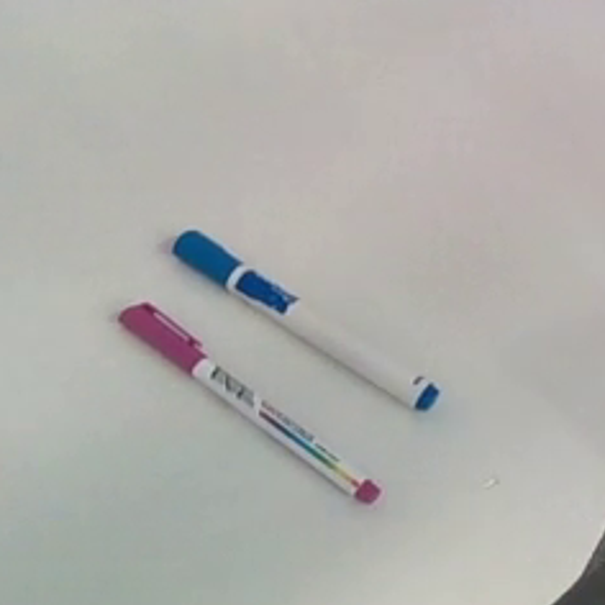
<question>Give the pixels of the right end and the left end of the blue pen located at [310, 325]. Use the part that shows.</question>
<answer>[432, 405] and [178, 238]</answer>
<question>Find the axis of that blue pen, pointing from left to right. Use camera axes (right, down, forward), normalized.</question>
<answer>x=0.79, y=0.54, z=-0.29</answer>
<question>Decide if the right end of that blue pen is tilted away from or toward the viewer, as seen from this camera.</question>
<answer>toward the viewer</answer>
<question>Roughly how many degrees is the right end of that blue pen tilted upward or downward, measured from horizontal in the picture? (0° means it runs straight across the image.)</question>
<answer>downward by 33°</answer>
